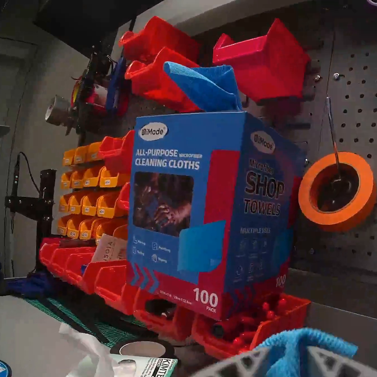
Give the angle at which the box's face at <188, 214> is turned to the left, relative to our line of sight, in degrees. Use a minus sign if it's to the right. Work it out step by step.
Normal (right, down, forward): [-0.68, -0.10, -0.72]
Result: 43
